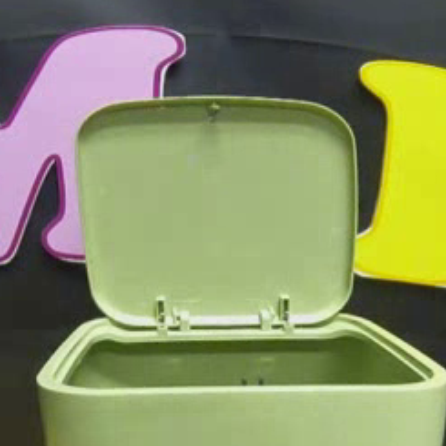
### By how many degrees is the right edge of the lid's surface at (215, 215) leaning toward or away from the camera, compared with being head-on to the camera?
away by 3°

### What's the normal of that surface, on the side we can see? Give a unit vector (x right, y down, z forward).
x=0.07, y=0.02, z=-1.00

